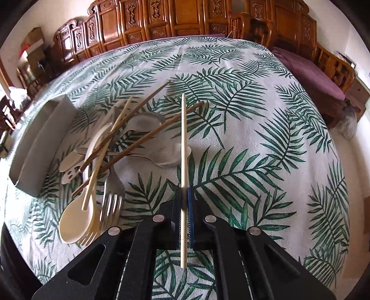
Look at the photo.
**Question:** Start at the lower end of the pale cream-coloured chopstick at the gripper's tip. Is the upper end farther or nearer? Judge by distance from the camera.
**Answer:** Farther

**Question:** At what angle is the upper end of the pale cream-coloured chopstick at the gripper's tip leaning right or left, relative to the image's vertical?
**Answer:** 0 degrees

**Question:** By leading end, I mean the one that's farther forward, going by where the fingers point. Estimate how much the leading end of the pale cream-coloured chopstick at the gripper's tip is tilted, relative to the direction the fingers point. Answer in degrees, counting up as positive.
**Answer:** 45

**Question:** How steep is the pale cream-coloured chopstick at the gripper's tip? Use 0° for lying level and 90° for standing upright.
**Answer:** 0 degrees

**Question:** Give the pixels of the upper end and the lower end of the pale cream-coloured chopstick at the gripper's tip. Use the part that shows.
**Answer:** (183, 93) and (184, 268)

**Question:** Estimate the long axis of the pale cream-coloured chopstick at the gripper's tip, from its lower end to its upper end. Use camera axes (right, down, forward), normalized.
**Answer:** x=-0.01, y=-0.84, z=0.54

